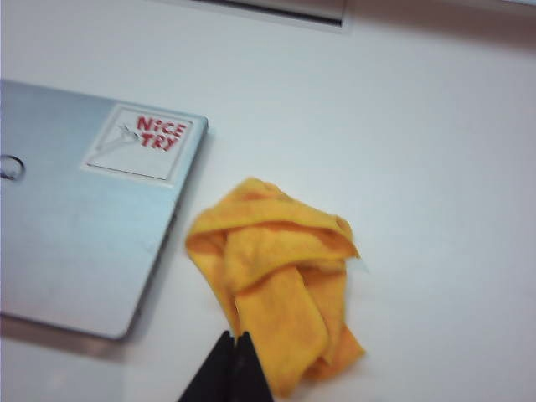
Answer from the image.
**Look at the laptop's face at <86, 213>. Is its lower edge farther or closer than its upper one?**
closer

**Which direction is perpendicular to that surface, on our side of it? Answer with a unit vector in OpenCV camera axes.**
(0.05, -0.54, -0.84)

